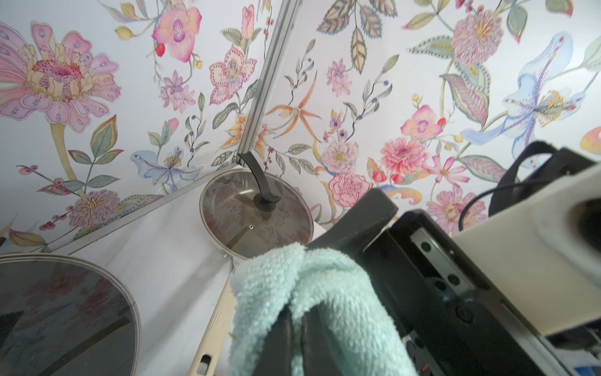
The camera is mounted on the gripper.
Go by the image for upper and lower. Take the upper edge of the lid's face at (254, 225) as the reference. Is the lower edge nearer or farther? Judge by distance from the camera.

Nearer

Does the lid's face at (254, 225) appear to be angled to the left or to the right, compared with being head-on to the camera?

To the right

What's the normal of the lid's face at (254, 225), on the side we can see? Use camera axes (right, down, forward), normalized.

(0.40, -0.74, -0.54)

